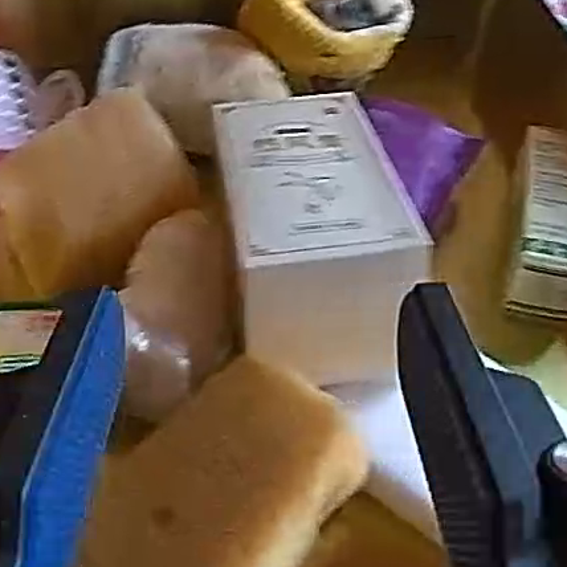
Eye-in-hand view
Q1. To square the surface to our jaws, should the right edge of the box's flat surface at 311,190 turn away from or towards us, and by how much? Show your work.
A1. Normal (right, down, forward): [-0.01, -0.77, -0.64]
Line between the fingertips: [1.00, 0.00, 0.04]
Result: Turn it 2° away from us

